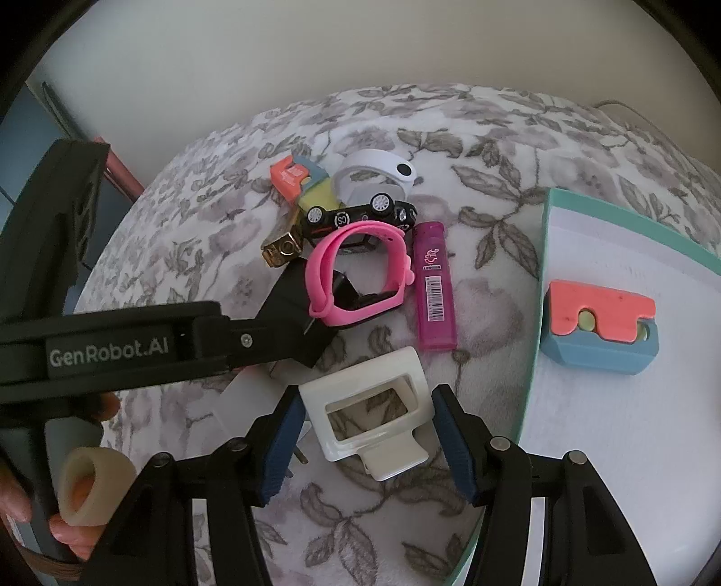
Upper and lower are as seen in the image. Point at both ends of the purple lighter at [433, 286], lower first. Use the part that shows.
[437, 350] and [426, 221]
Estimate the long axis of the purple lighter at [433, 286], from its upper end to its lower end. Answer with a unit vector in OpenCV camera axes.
x=-0.05, y=0.87, z=-0.49
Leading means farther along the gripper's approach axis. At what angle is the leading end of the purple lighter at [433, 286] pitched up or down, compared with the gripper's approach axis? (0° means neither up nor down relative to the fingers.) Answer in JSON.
{"direction": "up", "degrees": 51}
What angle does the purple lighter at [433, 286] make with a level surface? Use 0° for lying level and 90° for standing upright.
0 degrees
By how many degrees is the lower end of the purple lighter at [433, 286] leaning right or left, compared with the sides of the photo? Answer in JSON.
{"direction": "right", "degrees": 5}
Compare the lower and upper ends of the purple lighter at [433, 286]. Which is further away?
Upper
